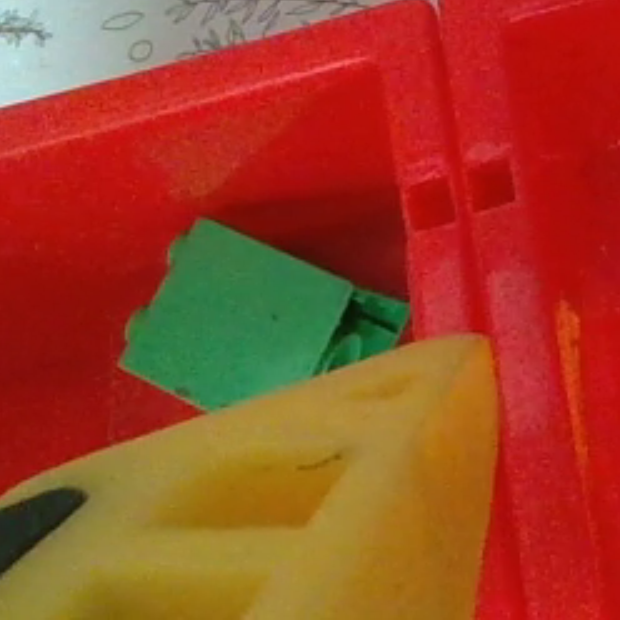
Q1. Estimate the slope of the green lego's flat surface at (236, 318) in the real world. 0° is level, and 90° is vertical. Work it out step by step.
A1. Normal (right, down, forward): (-0.46, -0.09, -0.88)
Up: (-0.46, -0.13, -0.88)
Result: 2°

